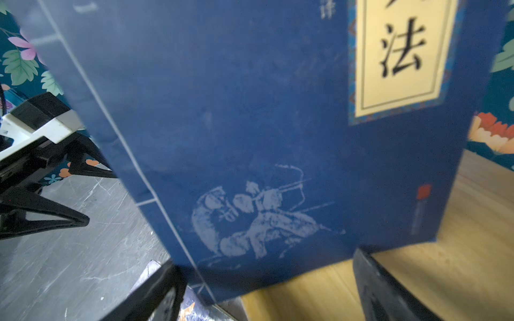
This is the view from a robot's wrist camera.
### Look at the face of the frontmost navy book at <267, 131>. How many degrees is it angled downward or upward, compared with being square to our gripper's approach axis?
Upward by 1 deg

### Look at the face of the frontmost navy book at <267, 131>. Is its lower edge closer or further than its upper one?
Further

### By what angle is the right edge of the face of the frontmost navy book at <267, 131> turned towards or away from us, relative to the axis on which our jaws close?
Away from us by 7 deg

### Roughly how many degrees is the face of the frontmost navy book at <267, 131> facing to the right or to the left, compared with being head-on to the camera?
To the right by 7 deg

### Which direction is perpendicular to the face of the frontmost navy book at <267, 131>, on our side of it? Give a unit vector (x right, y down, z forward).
x=0.07, y=0.45, z=-0.89

